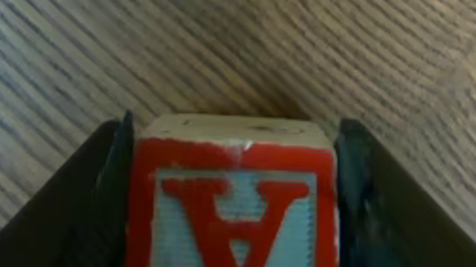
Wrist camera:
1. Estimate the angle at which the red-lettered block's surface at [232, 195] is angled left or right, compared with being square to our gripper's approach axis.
1° right
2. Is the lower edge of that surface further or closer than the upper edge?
Further
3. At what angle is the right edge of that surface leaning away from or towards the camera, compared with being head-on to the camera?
0°
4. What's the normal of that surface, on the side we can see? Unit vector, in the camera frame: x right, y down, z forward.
[0.02, 0.22, -0.97]
